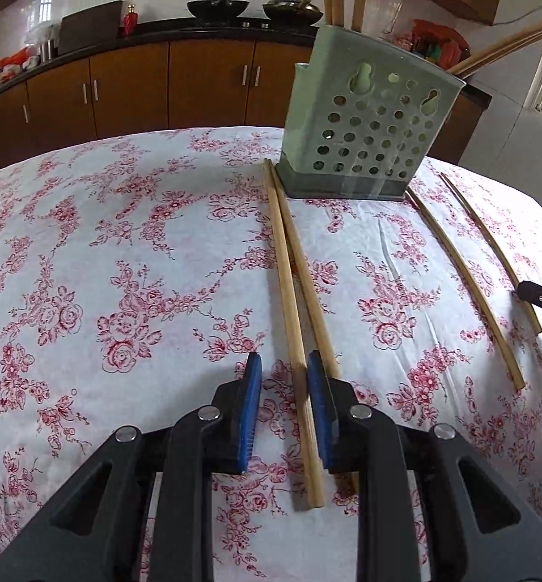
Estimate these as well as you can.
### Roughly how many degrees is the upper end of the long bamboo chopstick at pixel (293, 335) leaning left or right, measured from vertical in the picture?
left by 8°

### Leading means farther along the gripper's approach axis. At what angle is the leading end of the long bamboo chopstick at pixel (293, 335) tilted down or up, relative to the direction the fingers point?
up by 40°

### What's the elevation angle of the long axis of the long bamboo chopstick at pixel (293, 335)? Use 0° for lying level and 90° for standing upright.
0°

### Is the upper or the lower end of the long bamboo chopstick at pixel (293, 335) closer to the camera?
the lower end

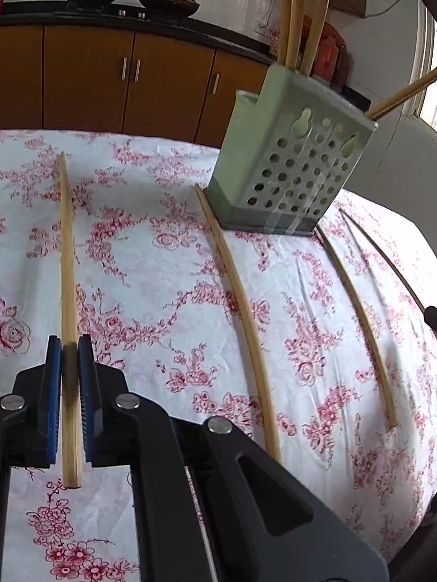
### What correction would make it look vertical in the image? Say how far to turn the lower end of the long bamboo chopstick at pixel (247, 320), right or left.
turn it left by 16°

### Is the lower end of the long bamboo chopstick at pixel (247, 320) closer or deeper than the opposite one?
closer

